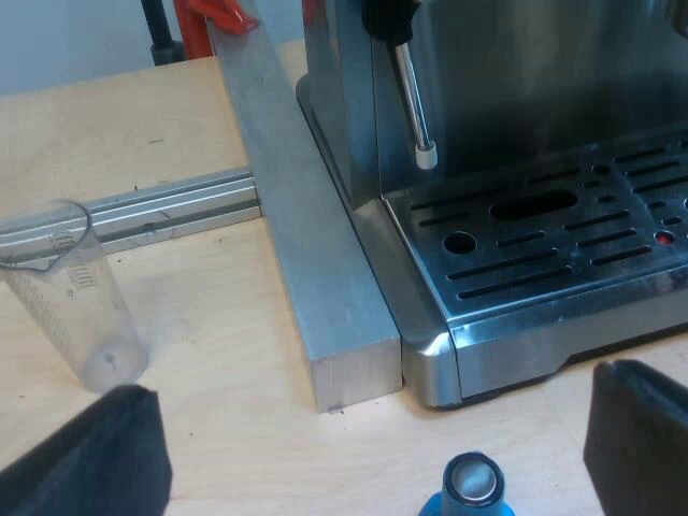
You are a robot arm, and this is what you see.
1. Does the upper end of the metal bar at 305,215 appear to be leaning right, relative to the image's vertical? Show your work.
Ends: upper 233,15; lower 371,399
Result: No
